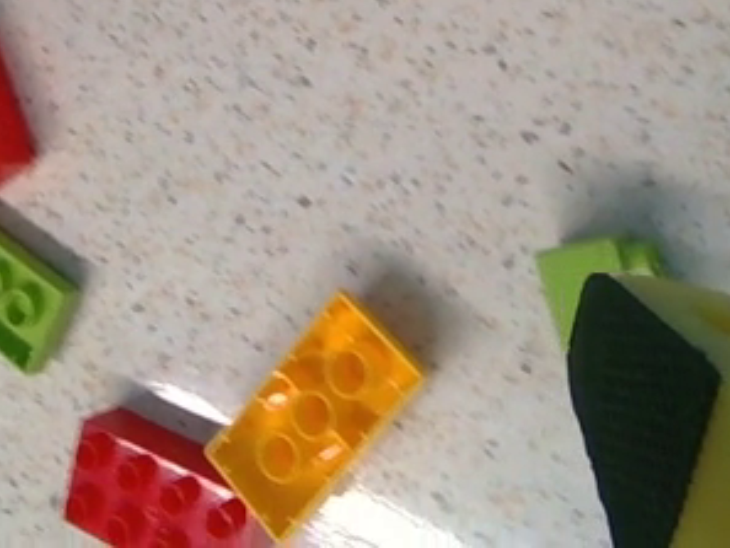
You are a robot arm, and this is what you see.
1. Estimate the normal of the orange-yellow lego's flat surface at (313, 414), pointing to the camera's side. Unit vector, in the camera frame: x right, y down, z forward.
(-0.38, 0.08, -0.92)
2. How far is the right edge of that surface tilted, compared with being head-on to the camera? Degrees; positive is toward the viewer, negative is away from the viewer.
26
